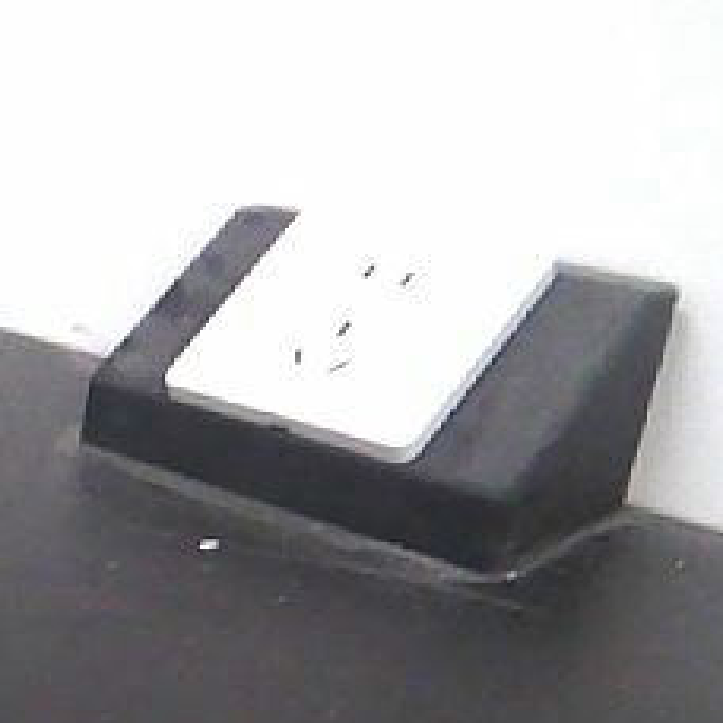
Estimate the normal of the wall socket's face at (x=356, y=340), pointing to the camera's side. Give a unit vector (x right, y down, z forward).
x=-0.13, y=-0.72, z=-0.69

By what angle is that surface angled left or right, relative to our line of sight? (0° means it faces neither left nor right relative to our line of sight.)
11° left

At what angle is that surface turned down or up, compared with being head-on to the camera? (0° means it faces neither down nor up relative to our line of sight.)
47° up

